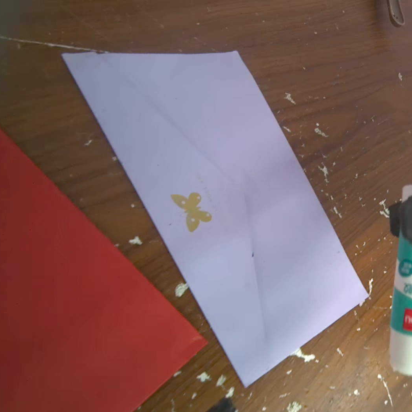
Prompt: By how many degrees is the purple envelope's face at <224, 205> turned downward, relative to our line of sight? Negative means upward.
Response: -24

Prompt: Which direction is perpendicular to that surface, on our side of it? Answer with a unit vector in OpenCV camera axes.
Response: x=0.03, y=-0.40, z=-0.92

